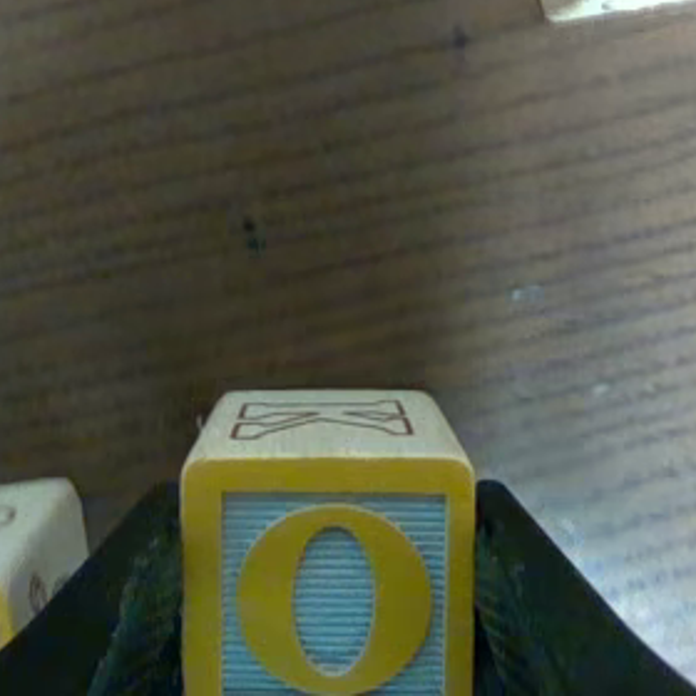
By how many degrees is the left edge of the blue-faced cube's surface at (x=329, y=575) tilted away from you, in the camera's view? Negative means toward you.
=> -2
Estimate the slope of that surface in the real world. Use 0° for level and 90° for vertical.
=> 4°.
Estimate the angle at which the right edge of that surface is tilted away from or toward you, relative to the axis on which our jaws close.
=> 0°.
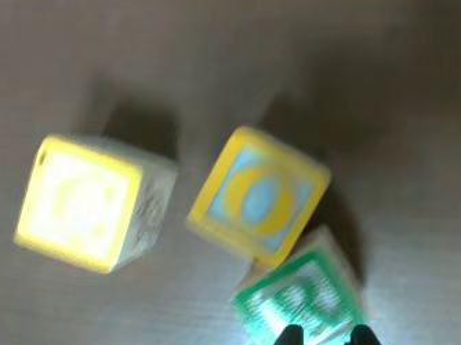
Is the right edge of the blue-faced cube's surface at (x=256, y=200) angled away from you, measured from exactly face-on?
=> No.
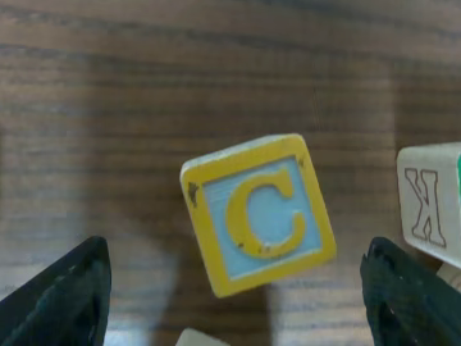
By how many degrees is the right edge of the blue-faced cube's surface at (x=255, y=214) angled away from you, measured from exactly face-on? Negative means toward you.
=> 10
